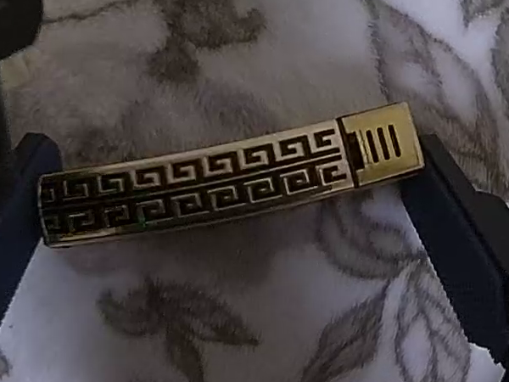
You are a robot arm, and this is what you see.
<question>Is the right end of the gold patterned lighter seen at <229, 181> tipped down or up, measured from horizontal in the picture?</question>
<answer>Up.</answer>
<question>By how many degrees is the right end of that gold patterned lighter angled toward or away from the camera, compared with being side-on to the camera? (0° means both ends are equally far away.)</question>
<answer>Away by 2 degrees.</answer>
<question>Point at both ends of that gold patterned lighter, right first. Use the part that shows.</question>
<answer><417, 130> and <38, 215></answer>
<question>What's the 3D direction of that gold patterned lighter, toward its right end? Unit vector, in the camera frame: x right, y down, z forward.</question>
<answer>(0.97, -0.23, 0.08)</answer>
